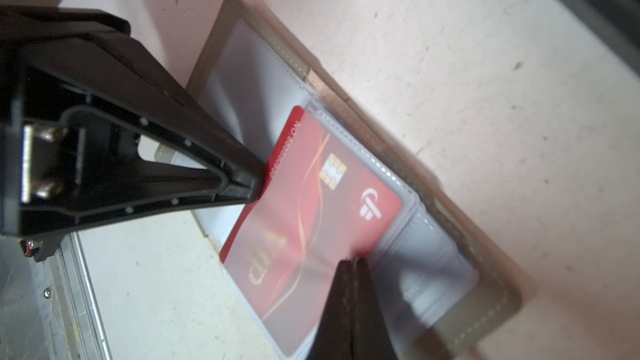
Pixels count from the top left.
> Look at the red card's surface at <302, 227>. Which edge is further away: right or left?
left
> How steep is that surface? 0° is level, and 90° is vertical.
2°
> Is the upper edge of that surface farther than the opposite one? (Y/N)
N
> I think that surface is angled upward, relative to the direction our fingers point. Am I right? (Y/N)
Y
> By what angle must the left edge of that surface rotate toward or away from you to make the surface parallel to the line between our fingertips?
turn it 27° toward me
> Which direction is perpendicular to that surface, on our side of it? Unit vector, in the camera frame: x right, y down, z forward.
(-0.55, 0.19, -0.81)
